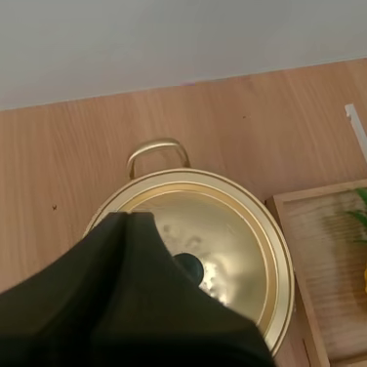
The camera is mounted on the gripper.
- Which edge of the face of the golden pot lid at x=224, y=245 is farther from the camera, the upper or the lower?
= Upper
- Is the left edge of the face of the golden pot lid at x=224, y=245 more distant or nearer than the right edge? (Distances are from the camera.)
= Nearer
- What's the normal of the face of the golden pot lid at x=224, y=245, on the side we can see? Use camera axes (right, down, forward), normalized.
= x=0.13, y=-0.29, z=-0.95
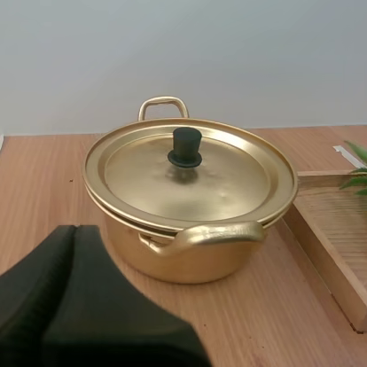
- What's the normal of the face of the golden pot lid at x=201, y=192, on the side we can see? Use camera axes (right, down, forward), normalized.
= x=0.07, y=-0.81, z=-0.58
